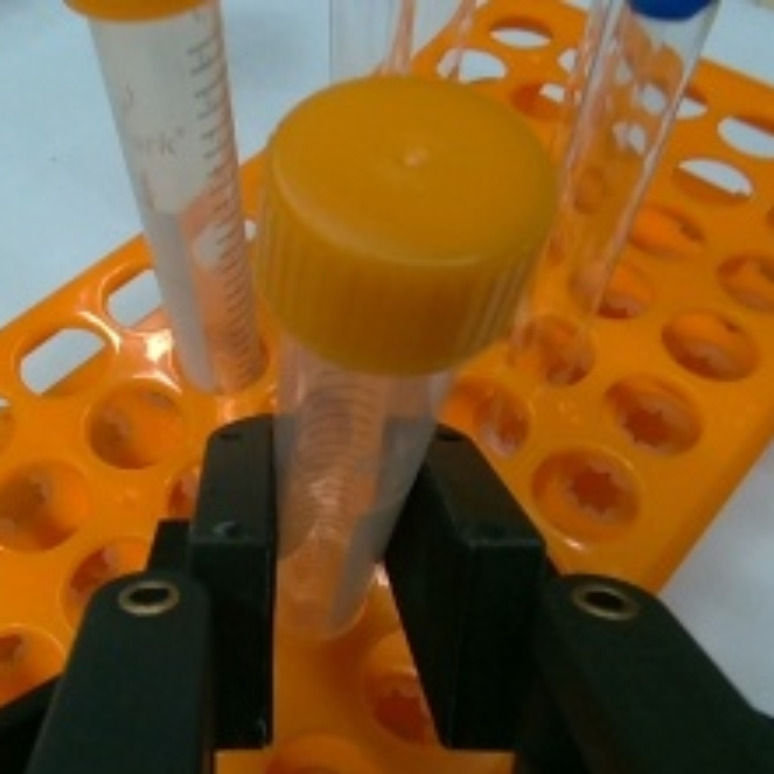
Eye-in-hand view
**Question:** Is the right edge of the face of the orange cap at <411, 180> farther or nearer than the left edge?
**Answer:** Farther

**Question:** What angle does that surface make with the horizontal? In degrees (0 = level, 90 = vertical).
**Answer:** 3 deg

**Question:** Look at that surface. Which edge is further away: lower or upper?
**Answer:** The upper edge

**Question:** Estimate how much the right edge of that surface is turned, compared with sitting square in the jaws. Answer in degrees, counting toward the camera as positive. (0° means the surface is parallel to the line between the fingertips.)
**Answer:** -1

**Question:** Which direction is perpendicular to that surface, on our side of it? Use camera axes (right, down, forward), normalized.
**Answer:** (0.17, -0.56, -0.81)

